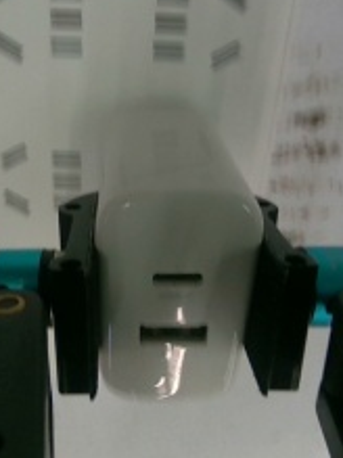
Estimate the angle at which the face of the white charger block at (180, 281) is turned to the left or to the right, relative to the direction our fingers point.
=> Right by 2°
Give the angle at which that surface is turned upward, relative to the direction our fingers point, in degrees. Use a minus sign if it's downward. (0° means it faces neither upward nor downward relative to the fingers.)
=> -6
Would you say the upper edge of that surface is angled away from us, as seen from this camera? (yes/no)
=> No
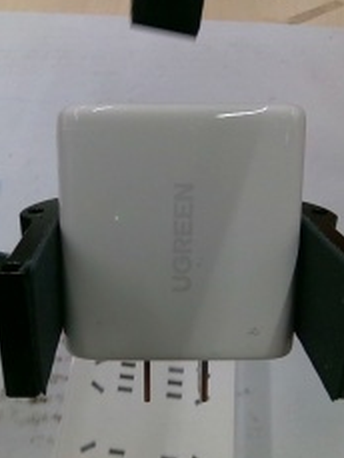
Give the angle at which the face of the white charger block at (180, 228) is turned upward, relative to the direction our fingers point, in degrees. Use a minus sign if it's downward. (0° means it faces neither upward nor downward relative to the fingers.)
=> 7
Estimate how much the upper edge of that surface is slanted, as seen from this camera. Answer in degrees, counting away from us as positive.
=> -11
